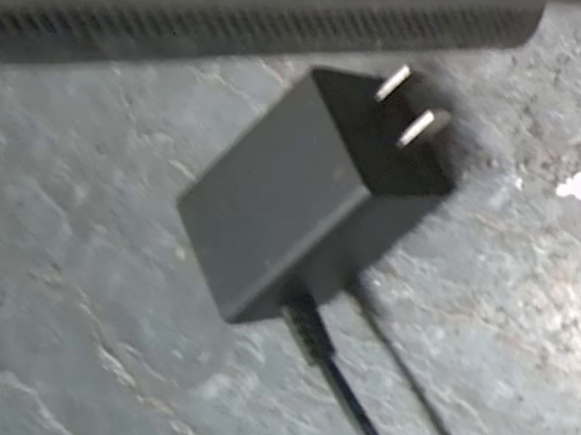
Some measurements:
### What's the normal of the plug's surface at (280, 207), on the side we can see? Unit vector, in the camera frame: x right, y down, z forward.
x=-0.78, y=0.01, z=-0.63

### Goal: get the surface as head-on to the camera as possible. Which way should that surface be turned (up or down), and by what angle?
0°.

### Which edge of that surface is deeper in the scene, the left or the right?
Left.

